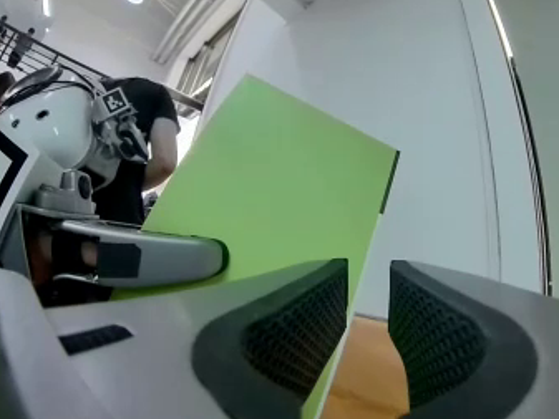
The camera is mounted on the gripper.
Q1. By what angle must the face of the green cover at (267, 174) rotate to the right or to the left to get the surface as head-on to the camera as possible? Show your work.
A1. Normal (right, down, forward): [0.06, -0.17, -0.98]
Result: turn it left by 2 degrees

